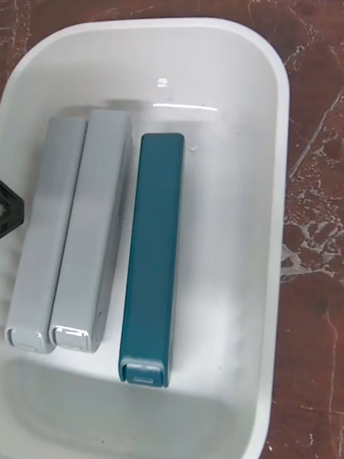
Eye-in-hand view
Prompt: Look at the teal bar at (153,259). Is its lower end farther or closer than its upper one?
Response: closer

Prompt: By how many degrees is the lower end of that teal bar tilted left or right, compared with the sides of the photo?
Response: left by 5°

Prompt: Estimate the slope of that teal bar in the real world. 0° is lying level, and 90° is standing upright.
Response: 1°

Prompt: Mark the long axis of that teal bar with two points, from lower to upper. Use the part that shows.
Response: (142,385) and (164,132)

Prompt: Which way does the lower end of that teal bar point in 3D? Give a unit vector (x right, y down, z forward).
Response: (-0.07, 0.93, -0.35)

